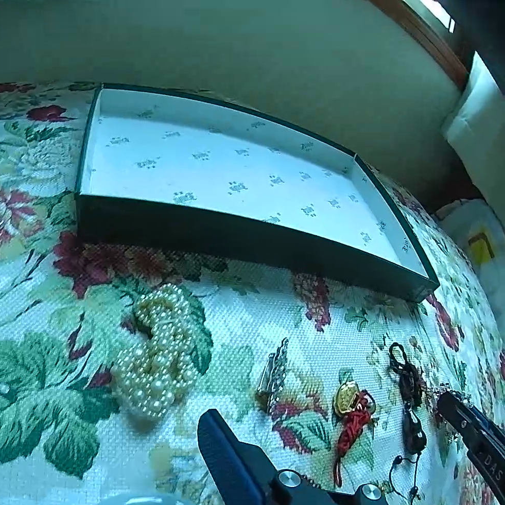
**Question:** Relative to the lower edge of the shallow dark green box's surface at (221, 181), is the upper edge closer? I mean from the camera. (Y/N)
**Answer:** N

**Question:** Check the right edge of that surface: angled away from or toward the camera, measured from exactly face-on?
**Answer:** Away.

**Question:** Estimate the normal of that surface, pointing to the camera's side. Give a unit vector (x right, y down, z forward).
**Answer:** [0.43, -0.65, -0.63]

